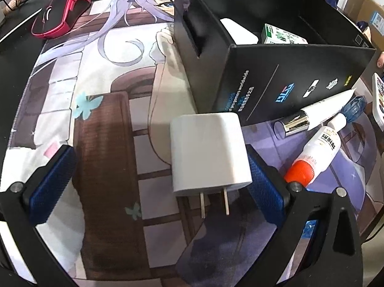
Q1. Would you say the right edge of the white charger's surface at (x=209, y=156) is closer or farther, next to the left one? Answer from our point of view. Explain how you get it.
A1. Normal (right, down, forward): x=0.08, y=-0.38, z=-0.92
Result: Farther.

